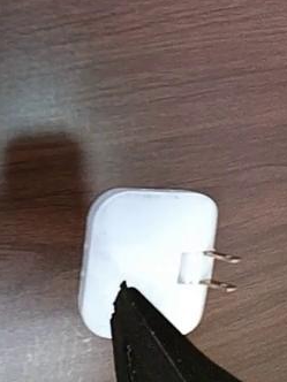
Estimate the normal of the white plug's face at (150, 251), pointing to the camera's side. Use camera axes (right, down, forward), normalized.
[0.21, 0.10, -0.97]

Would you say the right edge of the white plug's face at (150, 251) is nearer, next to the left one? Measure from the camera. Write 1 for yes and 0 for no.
0

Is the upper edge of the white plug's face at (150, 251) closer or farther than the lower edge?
Closer

